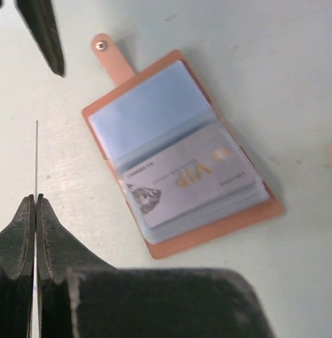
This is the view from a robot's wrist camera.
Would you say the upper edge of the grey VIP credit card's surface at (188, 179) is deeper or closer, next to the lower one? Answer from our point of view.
deeper

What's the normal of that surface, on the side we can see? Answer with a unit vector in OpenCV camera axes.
x=-0.20, y=-0.28, z=-0.94

